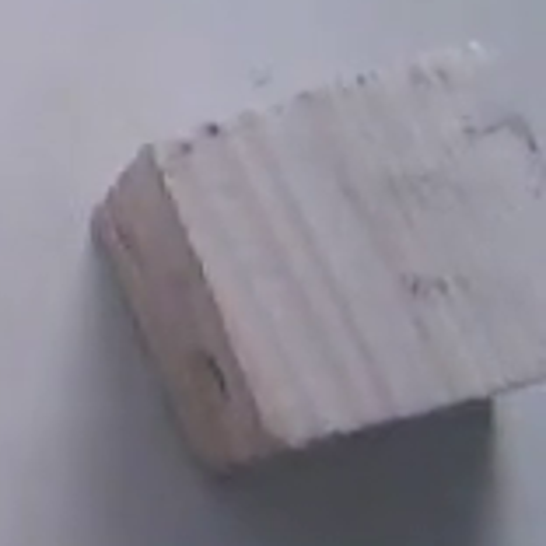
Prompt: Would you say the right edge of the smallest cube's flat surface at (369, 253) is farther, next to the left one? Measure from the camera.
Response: Yes.

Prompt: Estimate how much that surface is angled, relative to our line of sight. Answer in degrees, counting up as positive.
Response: 12

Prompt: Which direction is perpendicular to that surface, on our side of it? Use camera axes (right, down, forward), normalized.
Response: (0.23, -0.19, -0.96)

